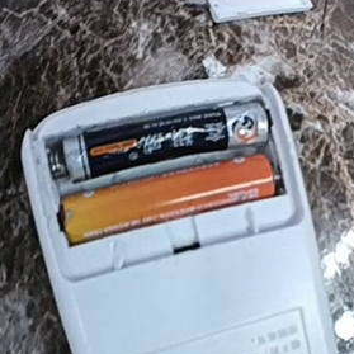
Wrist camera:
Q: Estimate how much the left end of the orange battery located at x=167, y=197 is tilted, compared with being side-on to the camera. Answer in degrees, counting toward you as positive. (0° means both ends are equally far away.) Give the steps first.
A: Ends: left x=63, y=223; right x=273, y=175
Axis, right to left (right, down, forward): [-0.97, 0.21, -0.14]
Result: 7
